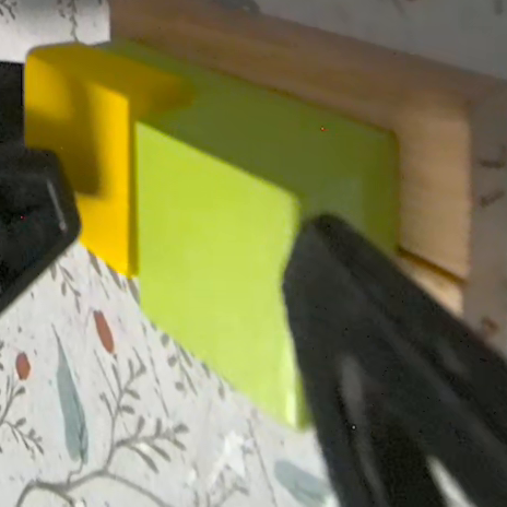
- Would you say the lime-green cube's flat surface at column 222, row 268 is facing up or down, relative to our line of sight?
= down
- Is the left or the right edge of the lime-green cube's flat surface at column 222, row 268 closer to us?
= right
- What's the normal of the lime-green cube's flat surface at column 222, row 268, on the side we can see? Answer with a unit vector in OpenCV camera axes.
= (-0.63, 0.30, -0.72)
